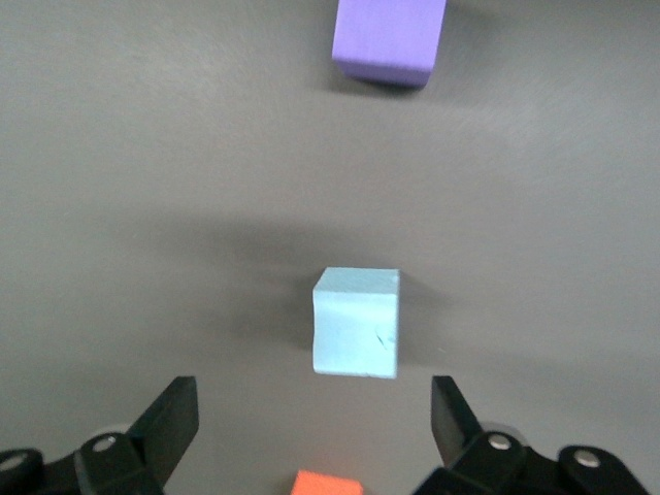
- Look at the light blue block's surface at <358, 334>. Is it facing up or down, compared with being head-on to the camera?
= Down
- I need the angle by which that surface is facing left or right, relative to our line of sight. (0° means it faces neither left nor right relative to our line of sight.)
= 7° left
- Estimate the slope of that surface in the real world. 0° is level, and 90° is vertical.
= 2°
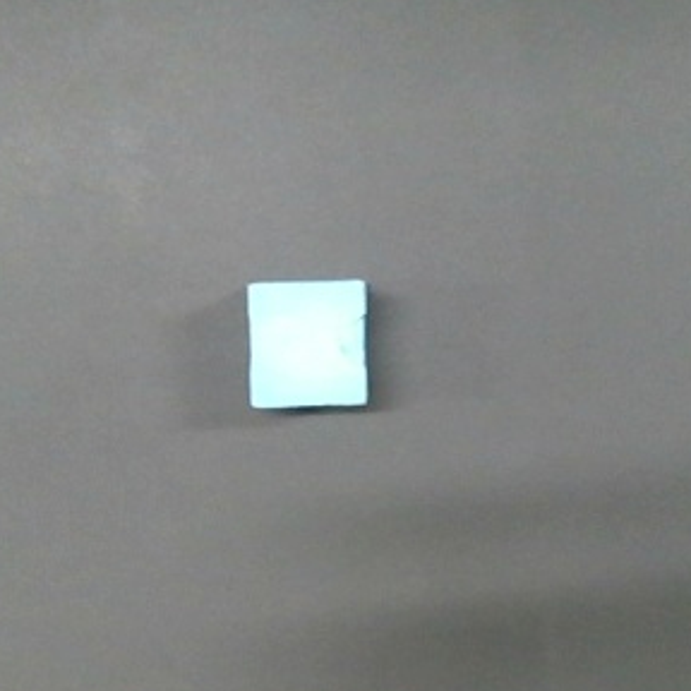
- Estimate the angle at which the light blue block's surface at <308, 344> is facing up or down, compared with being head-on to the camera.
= 4° down
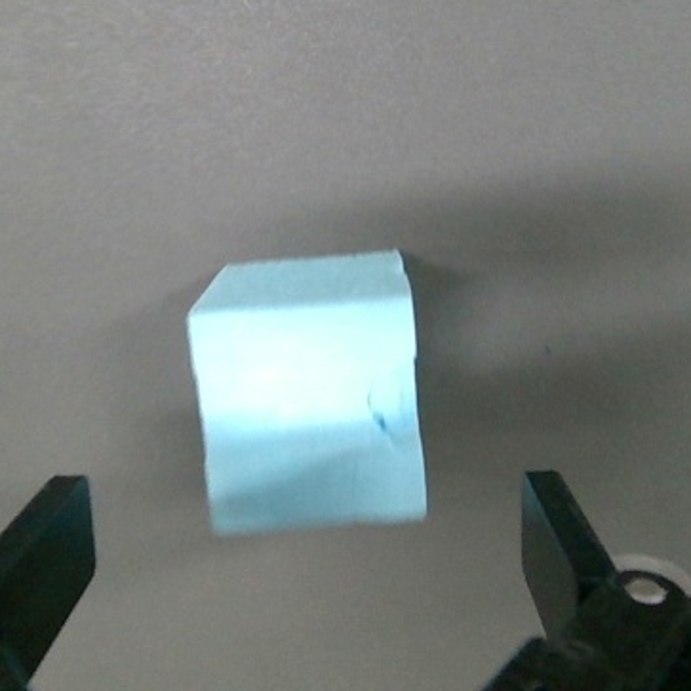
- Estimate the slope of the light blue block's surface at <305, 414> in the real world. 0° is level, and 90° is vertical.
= 3°
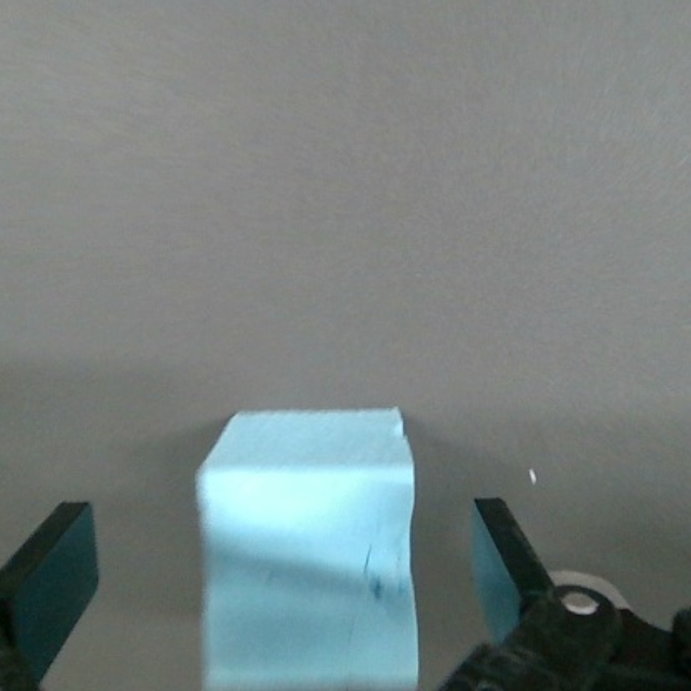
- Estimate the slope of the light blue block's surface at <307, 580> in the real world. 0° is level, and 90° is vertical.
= 4°
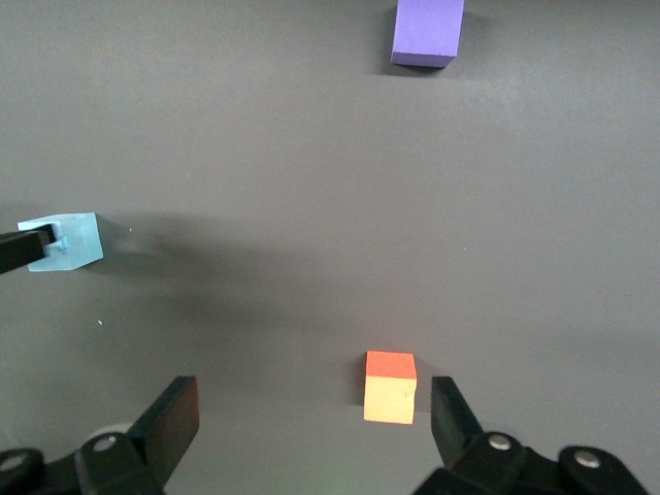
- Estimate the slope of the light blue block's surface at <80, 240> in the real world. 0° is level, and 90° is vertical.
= 86°
